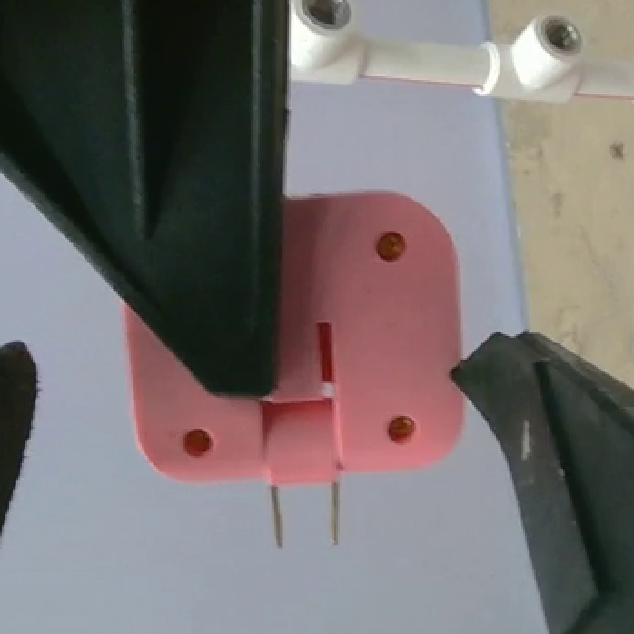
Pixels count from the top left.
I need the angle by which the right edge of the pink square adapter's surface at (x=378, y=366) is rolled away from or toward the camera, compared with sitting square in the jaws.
Away from the camera by 1 deg
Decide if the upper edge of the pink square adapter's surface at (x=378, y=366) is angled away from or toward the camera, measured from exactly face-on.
Toward the camera
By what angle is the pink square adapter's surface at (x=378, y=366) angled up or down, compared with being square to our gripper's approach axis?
Up by 42 deg
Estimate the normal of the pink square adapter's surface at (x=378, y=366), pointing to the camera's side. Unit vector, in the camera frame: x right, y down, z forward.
(0.03, 0.23, -0.97)
